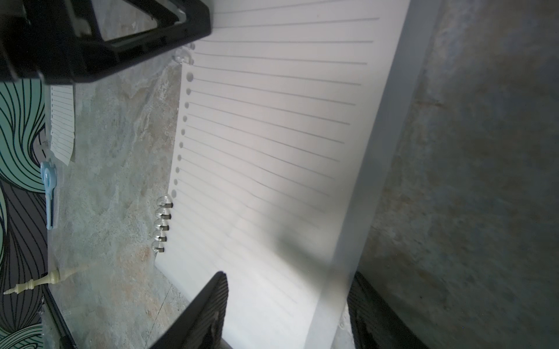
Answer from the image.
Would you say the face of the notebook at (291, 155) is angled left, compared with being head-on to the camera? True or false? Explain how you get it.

Normal (right, down, forward): x=-0.52, y=0.07, z=-0.85
Result: True.

